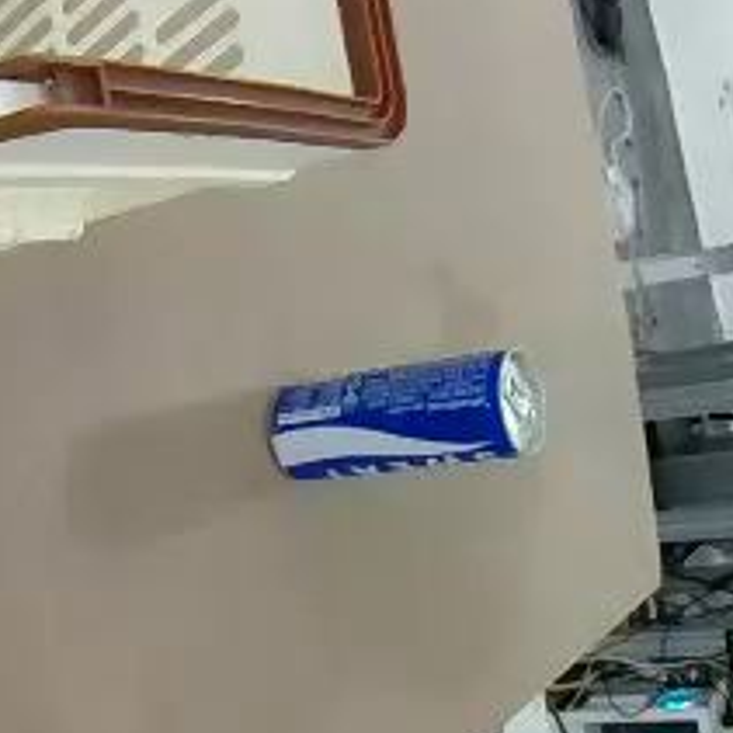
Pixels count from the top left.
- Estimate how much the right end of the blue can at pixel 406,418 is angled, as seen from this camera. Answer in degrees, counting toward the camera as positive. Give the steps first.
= Ends: right 541,398; left 271,441
Axis, left to right (right, down, forward): x=0.88, y=-0.17, z=-0.44
Result: 25
